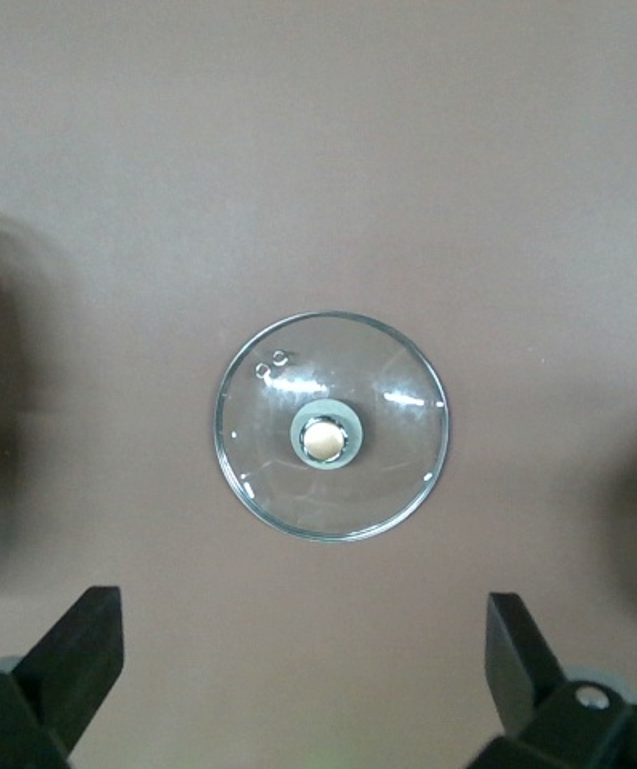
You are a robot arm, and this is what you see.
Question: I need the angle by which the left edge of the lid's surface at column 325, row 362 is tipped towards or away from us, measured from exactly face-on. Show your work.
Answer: Normal (right, down, forward): x=-0.08, y=0.11, z=-0.99
Result: 4° away.

